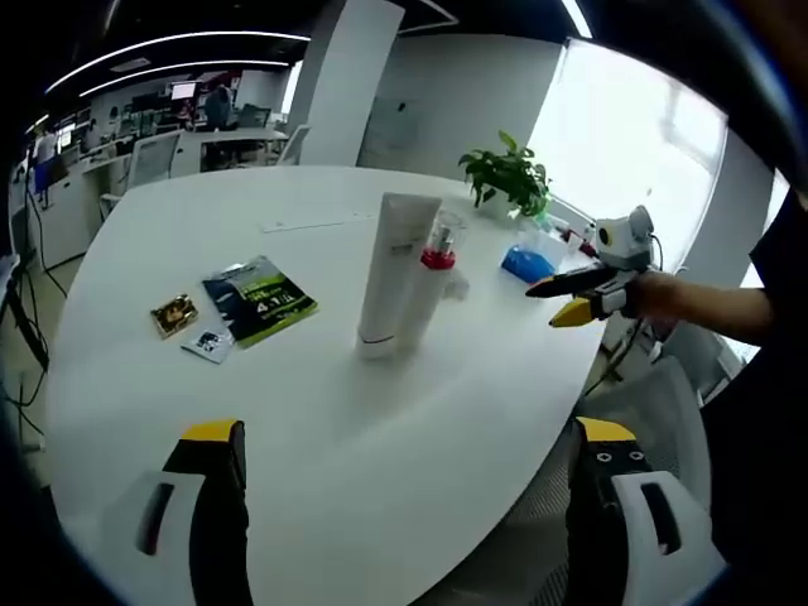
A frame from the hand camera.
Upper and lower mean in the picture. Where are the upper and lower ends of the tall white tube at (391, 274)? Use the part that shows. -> (413, 191) and (371, 358)
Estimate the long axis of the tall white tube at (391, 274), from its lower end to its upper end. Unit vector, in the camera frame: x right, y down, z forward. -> (0.23, -0.78, -0.58)
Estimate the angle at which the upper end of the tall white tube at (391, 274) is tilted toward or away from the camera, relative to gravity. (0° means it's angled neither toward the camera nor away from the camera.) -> 1° away from the camera
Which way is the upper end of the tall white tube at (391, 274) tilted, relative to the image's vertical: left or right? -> right
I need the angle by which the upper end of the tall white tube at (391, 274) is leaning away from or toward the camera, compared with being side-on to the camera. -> 34° toward the camera
